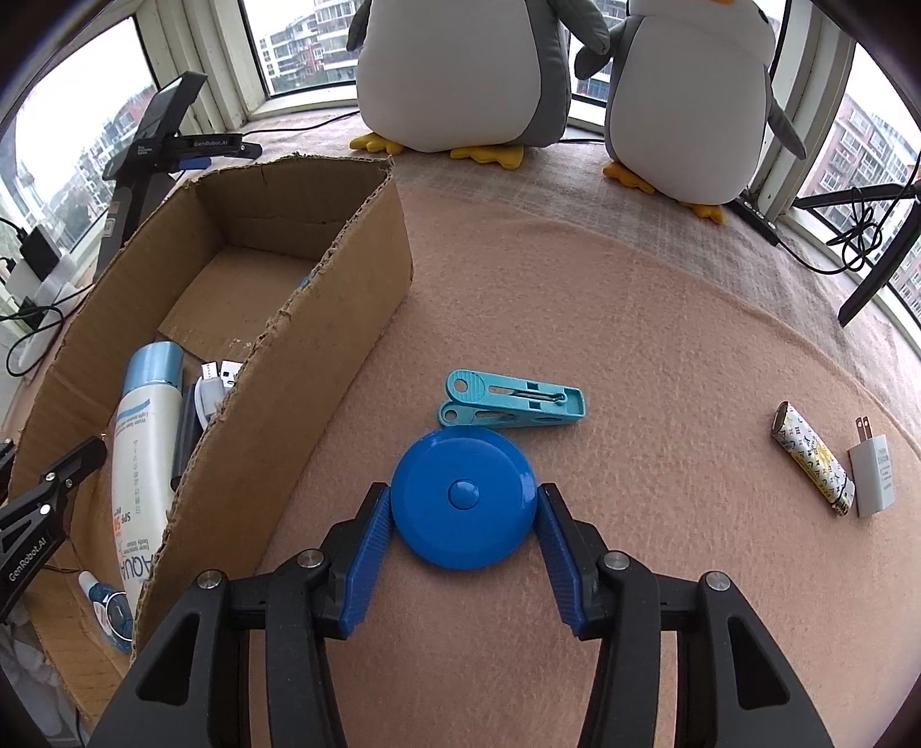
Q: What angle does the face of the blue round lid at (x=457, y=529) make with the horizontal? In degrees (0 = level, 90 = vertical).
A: 5°
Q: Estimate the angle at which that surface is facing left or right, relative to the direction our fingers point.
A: 3° left
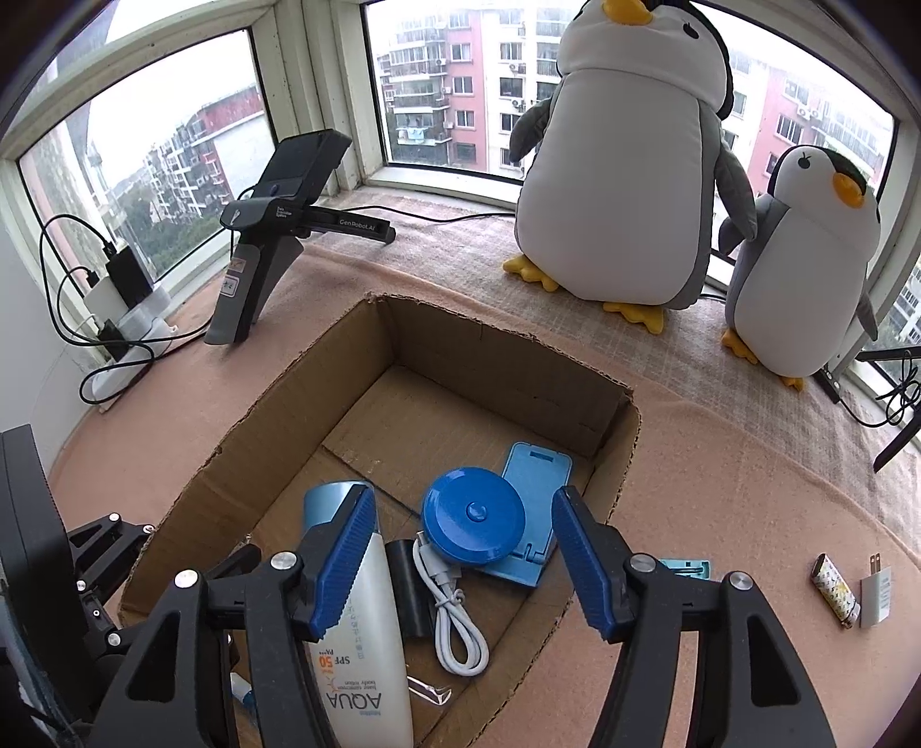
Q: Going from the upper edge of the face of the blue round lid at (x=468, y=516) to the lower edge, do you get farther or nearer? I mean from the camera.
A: nearer
